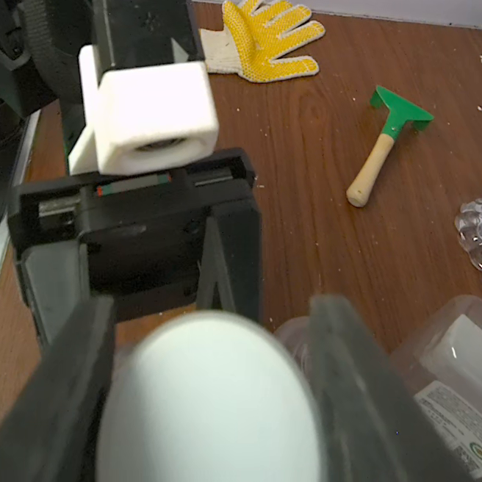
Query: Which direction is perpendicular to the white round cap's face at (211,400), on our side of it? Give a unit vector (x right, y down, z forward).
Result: x=0.07, y=-0.41, z=-0.91
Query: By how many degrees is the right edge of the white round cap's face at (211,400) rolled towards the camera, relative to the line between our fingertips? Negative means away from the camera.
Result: 1
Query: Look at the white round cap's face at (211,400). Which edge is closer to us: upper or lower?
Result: the lower edge
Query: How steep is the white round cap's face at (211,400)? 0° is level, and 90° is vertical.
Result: 9°
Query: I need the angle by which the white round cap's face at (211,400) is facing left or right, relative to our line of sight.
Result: right by 1°
